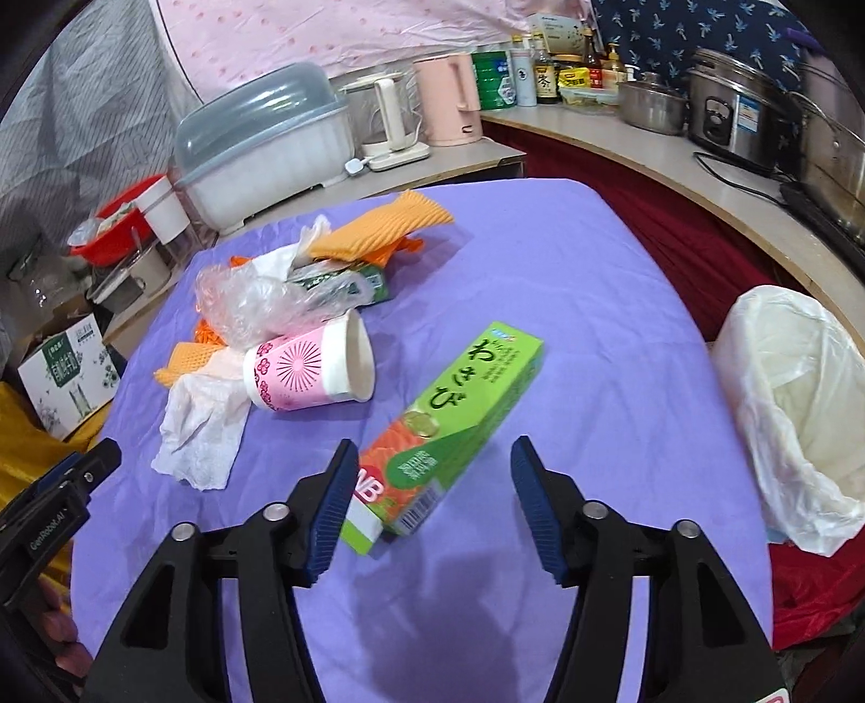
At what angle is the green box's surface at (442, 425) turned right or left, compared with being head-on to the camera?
left by 6 degrees
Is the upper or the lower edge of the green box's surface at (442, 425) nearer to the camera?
lower
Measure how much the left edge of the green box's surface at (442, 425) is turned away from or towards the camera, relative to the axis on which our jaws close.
away by 7 degrees
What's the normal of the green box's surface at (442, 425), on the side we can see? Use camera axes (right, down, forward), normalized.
x=-0.12, y=-0.65, z=-0.75
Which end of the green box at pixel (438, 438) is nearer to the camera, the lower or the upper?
lower
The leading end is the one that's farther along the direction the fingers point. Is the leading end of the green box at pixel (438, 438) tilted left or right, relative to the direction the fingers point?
right
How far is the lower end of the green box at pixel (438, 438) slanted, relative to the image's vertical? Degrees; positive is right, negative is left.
-38
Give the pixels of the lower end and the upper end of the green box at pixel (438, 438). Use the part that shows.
(349, 547) and (523, 325)
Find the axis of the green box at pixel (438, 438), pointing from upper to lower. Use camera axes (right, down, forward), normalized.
x=-0.60, y=0.66, z=-0.45
